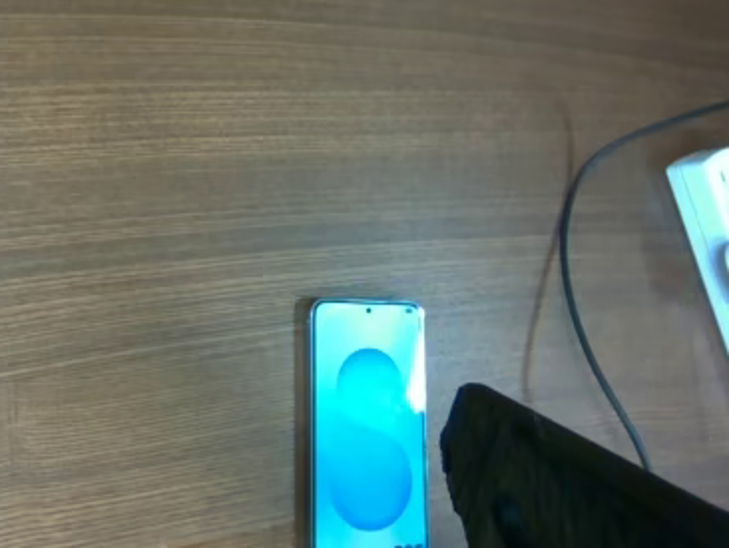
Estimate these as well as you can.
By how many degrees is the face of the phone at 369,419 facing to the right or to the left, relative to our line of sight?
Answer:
33° to the right
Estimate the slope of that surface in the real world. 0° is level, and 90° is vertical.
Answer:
2°
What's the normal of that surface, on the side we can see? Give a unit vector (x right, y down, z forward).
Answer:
(0.54, -0.04, -0.84)
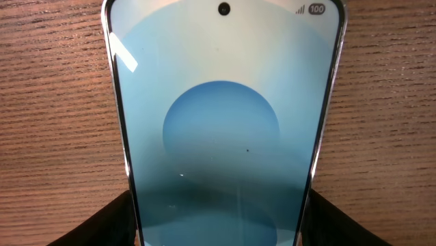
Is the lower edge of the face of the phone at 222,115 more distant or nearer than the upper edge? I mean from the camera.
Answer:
more distant
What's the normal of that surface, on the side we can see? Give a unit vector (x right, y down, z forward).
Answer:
(-0.01, 0.35, -0.94)
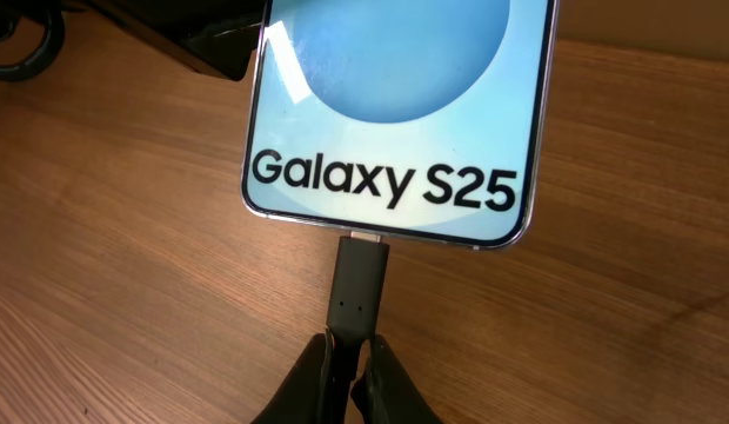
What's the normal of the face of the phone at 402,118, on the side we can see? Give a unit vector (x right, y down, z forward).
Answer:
(-0.25, -0.05, -0.97)
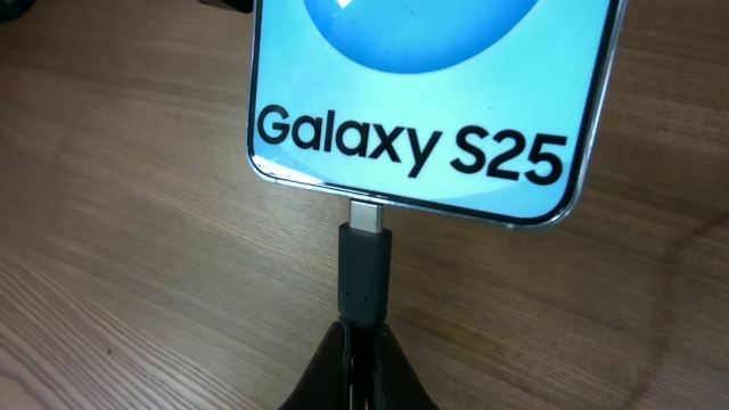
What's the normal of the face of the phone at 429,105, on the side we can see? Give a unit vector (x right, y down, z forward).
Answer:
(-0.32, 0.11, -0.94)
